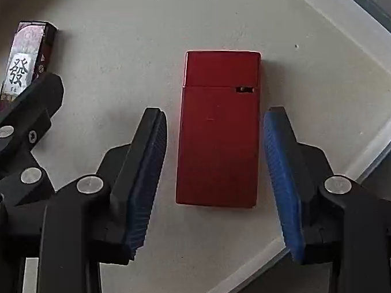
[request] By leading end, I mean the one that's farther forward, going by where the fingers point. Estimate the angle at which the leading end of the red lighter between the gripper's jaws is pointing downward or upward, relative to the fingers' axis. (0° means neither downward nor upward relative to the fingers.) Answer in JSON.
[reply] {"direction": "up", "degrees": 55}
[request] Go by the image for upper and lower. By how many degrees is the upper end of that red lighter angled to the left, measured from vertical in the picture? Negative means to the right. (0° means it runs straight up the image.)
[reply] -4
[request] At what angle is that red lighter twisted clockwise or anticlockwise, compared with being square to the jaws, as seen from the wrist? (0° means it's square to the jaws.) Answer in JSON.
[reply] {"direction": "clockwise", "degrees": 4}
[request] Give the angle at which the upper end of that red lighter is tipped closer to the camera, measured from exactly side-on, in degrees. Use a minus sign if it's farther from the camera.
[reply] -4
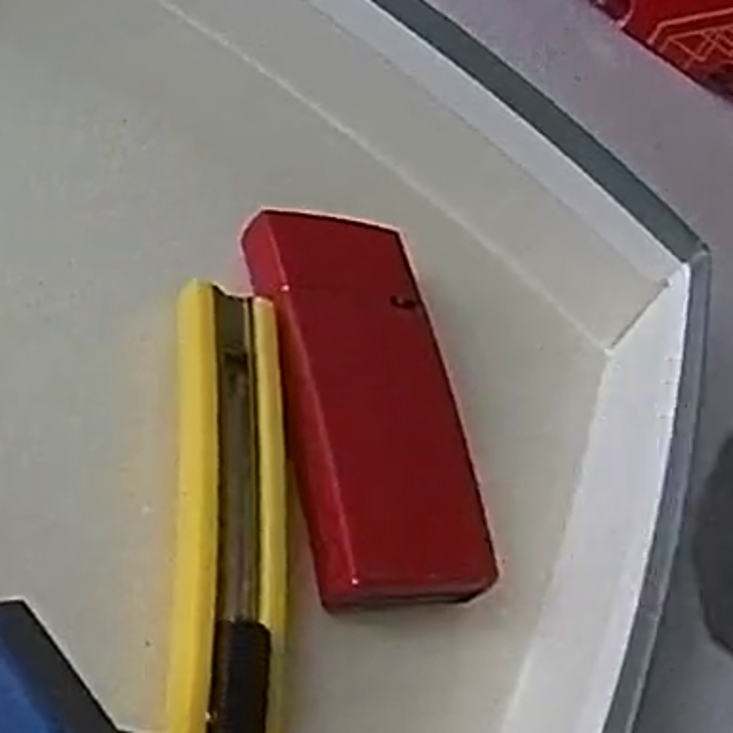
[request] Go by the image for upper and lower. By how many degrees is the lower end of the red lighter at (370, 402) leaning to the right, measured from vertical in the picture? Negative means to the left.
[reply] 12
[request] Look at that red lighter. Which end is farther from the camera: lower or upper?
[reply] The upper end
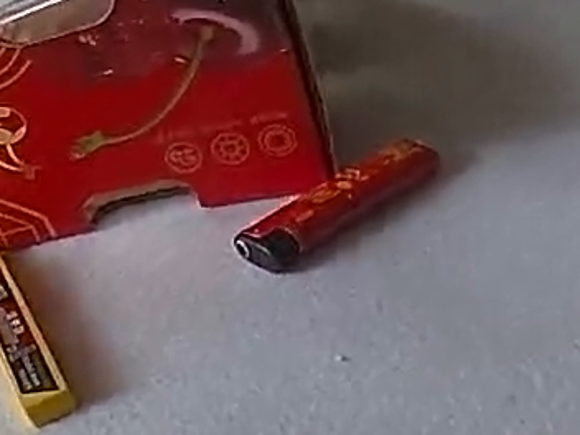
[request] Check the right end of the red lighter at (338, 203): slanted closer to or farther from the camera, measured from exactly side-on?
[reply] Farther
